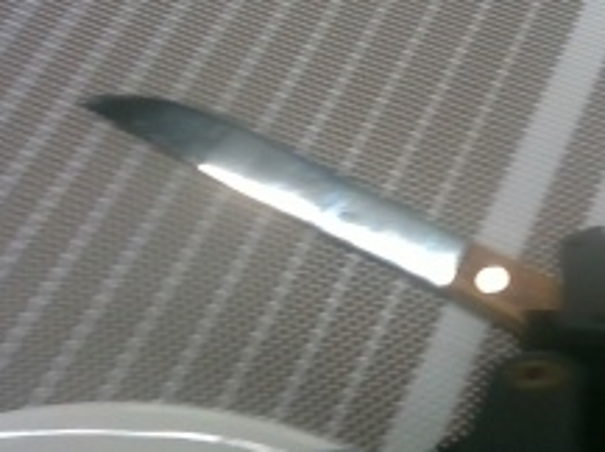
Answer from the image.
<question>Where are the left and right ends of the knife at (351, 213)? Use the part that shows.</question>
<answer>(93, 87) and (554, 312)</answer>
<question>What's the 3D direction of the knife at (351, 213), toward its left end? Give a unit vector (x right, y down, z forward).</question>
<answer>x=-0.75, y=-0.41, z=0.51</answer>
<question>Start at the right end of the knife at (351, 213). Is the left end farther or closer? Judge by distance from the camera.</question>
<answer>farther</answer>
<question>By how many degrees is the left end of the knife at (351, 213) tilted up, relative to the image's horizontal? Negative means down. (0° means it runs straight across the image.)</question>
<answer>26</answer>
